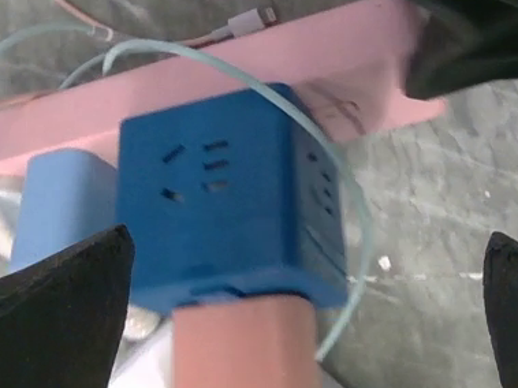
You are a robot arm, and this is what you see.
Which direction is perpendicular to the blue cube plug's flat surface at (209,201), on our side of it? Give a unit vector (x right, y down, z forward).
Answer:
(-0.40, -0.32, -0.86)
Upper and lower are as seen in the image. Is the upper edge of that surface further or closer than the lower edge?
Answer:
Further.
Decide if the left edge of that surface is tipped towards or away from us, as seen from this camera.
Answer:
Away.
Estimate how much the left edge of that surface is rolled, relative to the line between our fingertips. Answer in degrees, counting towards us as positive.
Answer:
-17
